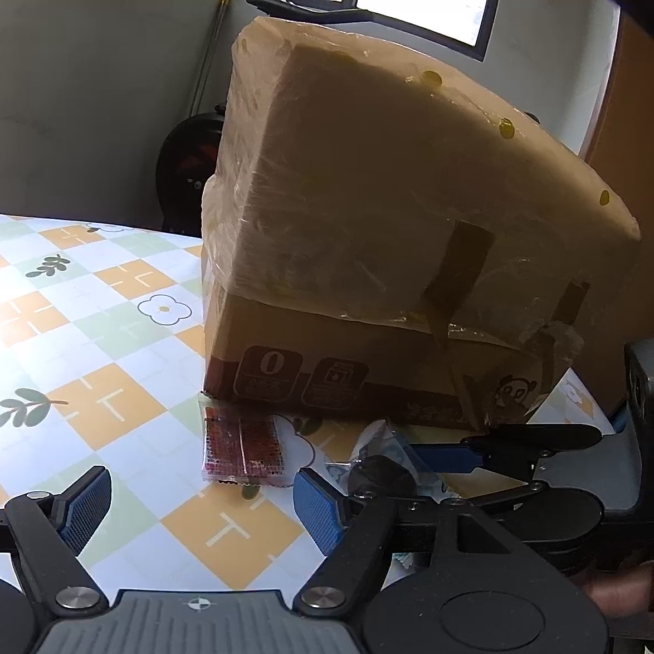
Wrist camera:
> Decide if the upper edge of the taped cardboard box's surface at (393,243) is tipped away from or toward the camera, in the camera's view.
Toward the camera.
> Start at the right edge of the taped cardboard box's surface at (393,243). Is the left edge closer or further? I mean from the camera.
Closer.
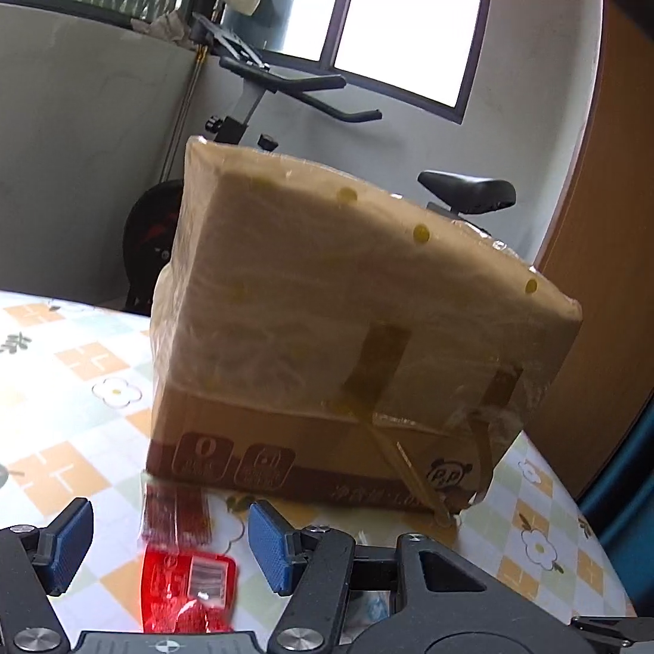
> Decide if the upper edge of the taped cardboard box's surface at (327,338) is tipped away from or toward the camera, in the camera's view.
Toward the camera.
